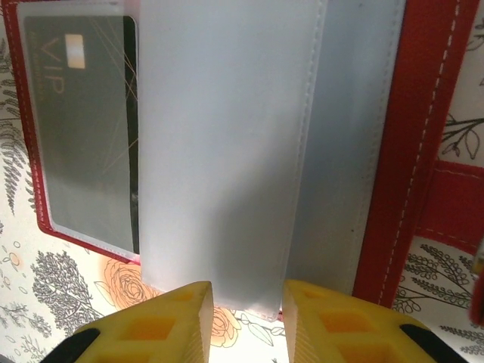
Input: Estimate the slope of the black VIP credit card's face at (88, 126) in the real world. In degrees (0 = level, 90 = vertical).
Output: 0°
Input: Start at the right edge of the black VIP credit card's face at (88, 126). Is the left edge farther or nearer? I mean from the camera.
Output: farther
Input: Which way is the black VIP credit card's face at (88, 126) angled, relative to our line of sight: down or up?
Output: down
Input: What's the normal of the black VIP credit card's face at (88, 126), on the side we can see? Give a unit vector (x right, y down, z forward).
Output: [-0.41, 0.27, -0.87]
